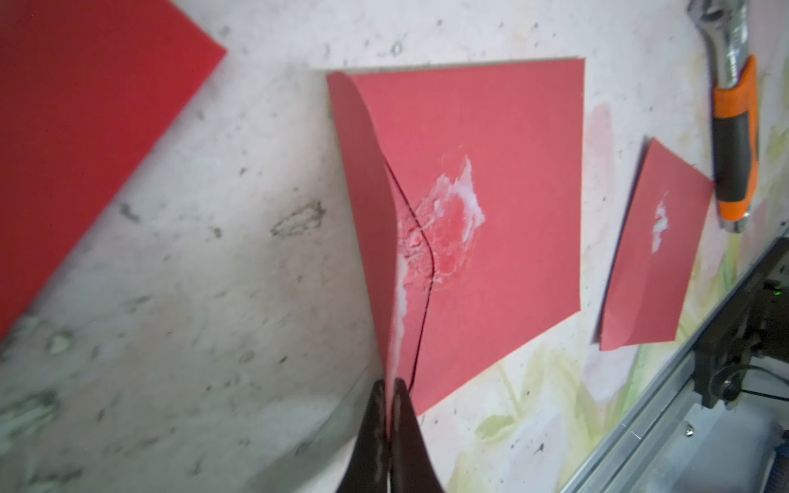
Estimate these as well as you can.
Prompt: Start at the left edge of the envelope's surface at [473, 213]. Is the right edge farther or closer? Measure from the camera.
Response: Farther

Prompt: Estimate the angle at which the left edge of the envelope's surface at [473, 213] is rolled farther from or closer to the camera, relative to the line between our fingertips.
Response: Closer to the camera by 26°

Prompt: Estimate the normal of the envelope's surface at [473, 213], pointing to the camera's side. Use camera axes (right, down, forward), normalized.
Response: [0.46, 0.19, -0.87]

